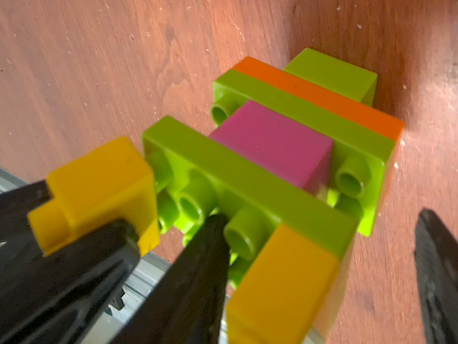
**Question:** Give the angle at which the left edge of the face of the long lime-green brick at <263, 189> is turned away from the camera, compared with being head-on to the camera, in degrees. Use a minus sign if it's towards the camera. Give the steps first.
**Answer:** Normal (right, down, forward): (-0.15, -0.54, -0.83)
Result: 5

